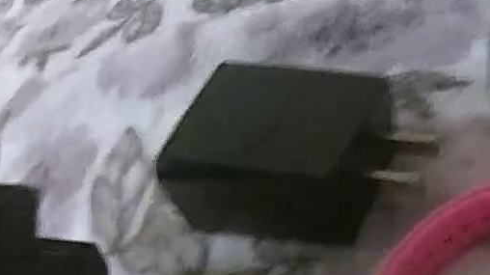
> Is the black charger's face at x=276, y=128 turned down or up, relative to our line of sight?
up
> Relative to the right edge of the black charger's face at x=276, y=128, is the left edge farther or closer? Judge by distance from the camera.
farther
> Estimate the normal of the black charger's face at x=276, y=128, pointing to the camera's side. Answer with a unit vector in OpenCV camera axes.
(-0.32, -0.67, -0.67)
